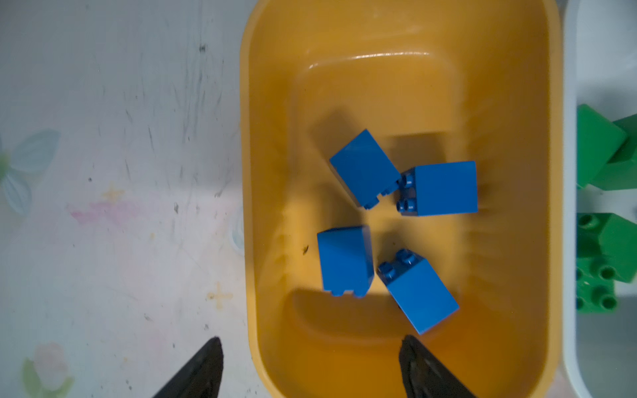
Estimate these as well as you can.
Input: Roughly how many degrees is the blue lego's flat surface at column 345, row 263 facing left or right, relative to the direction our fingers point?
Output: Left by 9°
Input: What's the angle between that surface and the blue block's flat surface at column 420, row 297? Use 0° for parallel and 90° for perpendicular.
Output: 2°
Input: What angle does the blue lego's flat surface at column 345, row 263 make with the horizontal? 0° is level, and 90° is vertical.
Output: 1°
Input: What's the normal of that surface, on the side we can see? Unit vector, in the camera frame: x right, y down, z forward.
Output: (-0.10, -0.03, -1.00)
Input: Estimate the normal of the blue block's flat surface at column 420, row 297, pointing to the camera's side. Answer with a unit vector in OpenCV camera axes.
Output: (-0.06, -0.02, -1.00)
